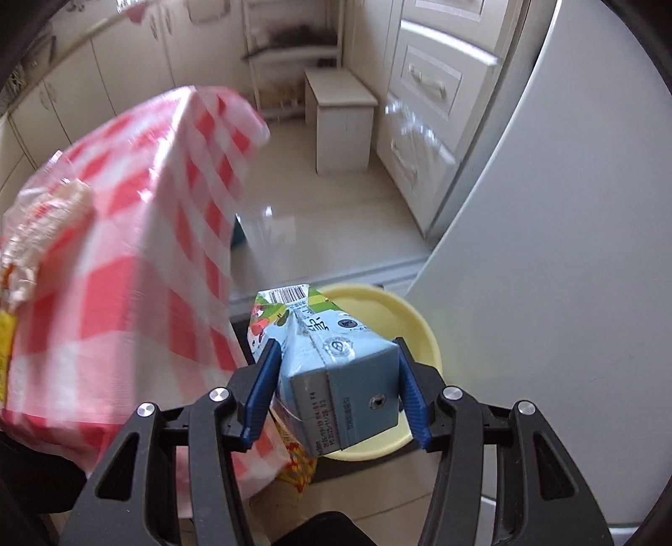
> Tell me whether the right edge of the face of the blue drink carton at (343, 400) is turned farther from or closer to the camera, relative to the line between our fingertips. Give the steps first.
Normal (right, down, forward): x=0.24, y=0.04, z=-0.97
Line between the fingertips: x=1.00, y=0.00, z=0.00
Result: farther
